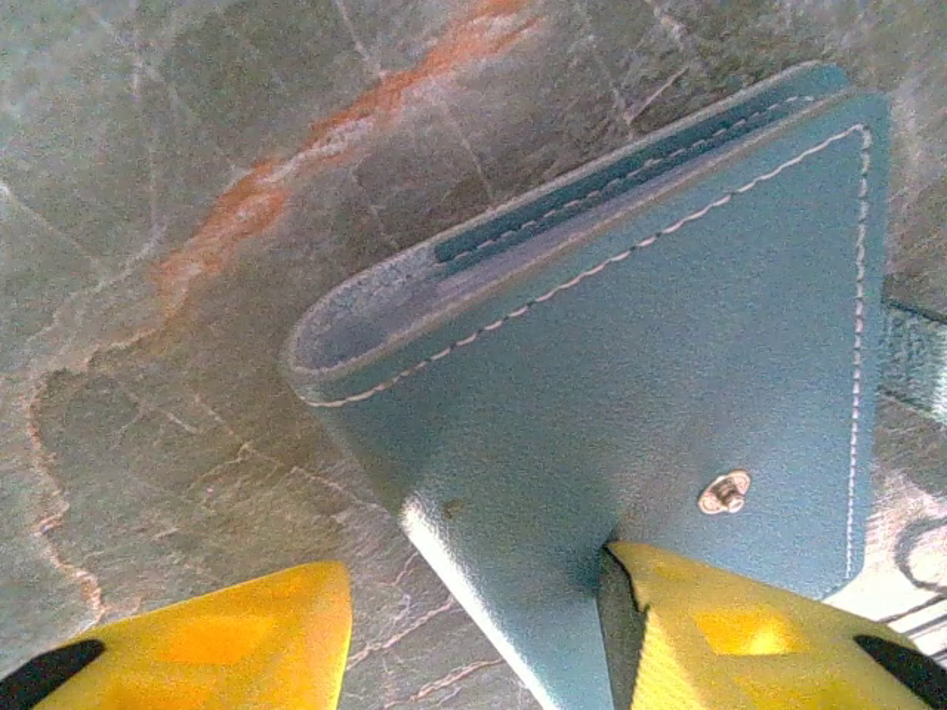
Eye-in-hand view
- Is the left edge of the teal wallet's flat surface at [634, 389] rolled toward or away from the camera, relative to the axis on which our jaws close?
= Toward
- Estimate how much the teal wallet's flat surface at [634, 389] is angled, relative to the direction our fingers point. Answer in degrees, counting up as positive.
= -7
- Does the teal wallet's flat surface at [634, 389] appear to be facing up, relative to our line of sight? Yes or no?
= No
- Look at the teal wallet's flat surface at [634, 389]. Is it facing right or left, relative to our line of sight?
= Right
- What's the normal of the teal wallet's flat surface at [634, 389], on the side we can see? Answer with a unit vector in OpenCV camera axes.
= (0.29, 0.52, -0.81)
